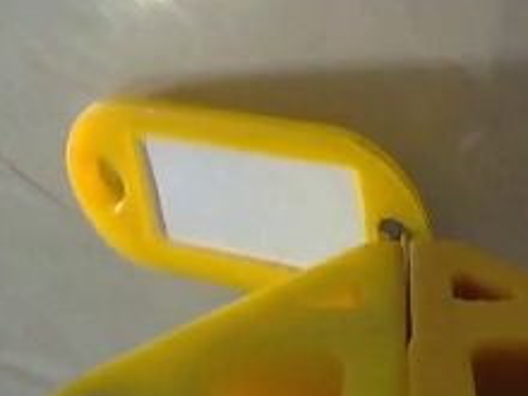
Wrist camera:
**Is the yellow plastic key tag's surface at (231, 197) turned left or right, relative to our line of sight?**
left

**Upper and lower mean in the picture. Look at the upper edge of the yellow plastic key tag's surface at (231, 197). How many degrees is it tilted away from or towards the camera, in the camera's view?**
towards by 33 deg

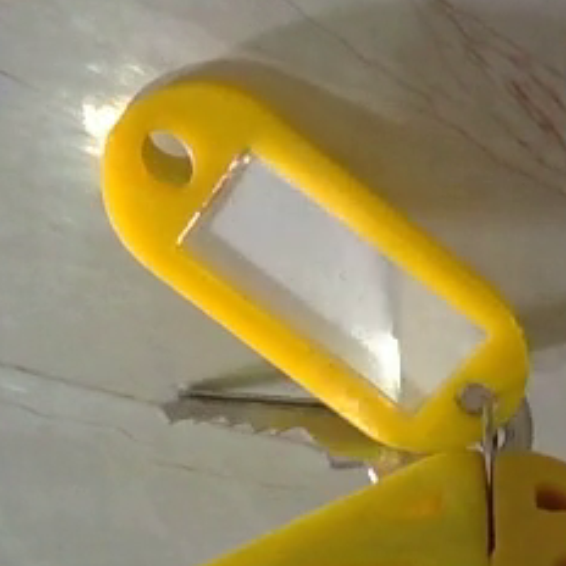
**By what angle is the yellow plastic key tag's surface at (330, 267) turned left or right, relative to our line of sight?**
left by 12 deg

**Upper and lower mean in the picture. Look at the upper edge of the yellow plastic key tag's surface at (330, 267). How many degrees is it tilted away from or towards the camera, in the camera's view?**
towards by 35 deg

